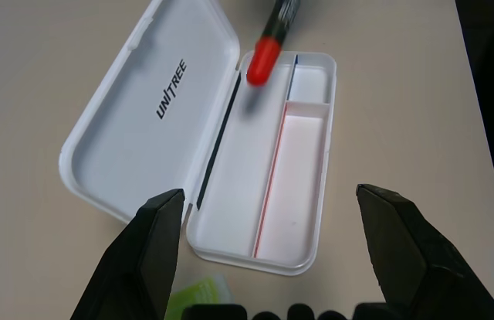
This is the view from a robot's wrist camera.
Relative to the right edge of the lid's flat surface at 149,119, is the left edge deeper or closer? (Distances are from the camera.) Closer.
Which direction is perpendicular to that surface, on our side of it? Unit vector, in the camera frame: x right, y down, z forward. (0.89, -0.03, -0.46)
